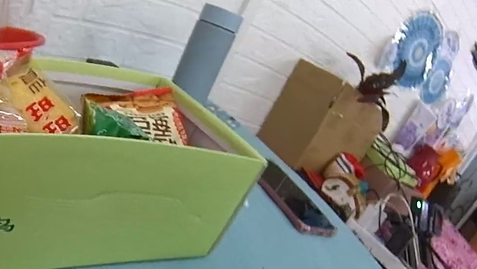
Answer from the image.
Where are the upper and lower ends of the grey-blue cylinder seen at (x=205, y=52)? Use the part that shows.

(x=225, y=9) and (x=185, y=96)

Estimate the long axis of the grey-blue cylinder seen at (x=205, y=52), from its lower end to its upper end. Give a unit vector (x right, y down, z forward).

[0.44, -0.86, -0.25]

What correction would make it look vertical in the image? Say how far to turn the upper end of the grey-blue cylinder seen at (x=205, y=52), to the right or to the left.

Turn it left by 24 degrees.

